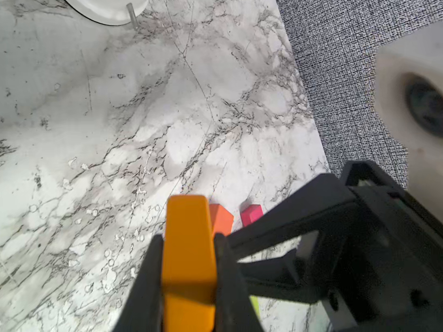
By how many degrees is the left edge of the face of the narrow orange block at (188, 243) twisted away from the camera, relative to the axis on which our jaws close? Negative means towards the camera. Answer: -4
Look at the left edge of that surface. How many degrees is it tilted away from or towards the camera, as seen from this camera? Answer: Towards the camera by 5°
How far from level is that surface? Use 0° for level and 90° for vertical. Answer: 55°
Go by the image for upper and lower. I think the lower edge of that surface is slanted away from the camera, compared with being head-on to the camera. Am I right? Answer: No
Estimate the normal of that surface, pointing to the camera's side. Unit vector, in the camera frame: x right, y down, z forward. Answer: x=0.14, y=-0.77, z=-0.63
